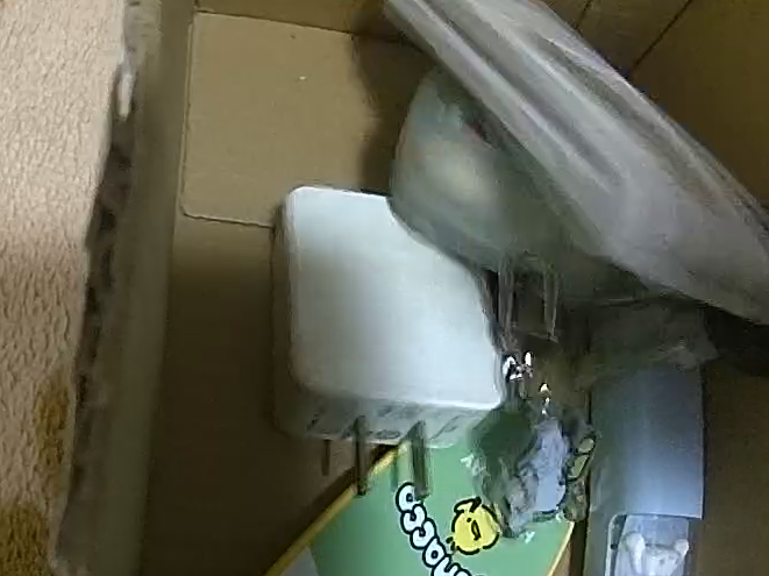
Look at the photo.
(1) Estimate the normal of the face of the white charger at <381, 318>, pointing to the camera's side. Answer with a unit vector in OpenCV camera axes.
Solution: [0.29, -0.44, -0.85]
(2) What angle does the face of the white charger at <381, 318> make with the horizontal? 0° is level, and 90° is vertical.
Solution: 6 deg.
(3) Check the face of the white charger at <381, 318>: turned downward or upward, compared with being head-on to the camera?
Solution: Upward.
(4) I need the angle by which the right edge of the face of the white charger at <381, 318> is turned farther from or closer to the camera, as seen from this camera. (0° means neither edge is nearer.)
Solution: Farther from the camera by 18 deg.
